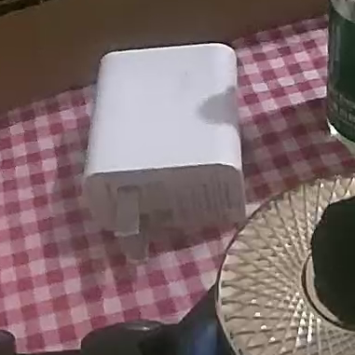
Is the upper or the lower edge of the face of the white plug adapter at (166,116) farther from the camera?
Upper.
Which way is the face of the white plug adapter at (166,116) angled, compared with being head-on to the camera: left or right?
Left.
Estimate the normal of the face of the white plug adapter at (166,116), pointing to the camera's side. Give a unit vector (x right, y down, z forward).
x=-0.12, y=-0.62, z=-0.77
